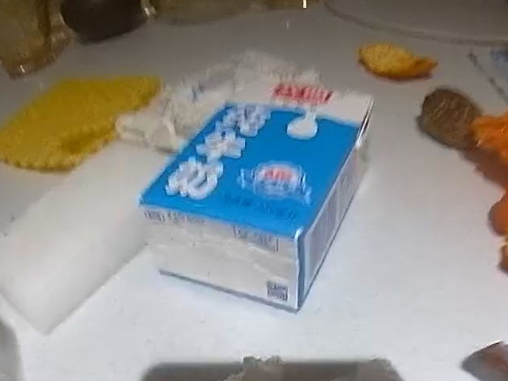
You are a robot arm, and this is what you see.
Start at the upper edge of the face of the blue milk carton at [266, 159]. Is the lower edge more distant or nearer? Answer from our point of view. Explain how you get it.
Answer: Normal (right, down, forward): [-0.06, -0.77, -0.63]
Result: Nearer
